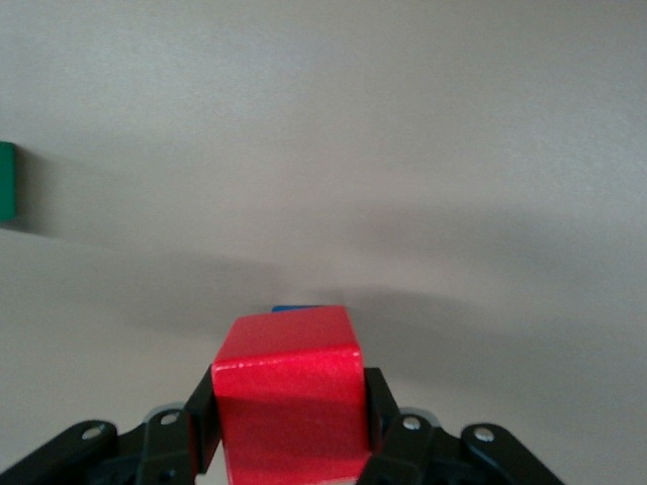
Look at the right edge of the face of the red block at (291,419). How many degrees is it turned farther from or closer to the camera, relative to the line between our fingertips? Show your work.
Normal (right, down, forward): (0.08, 0.09, -0.99)
Line between the fingertips: (1.00, -0.01, 0.00)
Result: farther from the camera by 4 degrees
